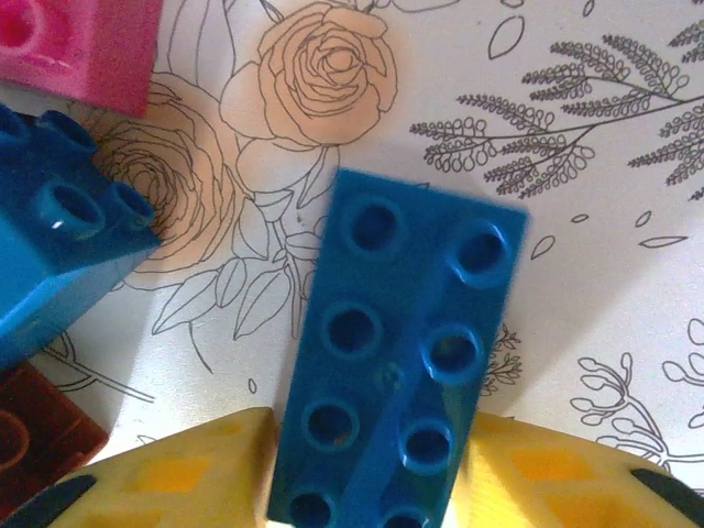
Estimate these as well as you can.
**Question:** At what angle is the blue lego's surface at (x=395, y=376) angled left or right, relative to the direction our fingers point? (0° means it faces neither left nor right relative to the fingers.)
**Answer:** Left by 2 degrees

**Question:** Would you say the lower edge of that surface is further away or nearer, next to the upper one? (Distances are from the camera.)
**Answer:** Further away

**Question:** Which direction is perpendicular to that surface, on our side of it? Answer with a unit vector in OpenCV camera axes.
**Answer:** [-0.04, 0.16, -0.99]

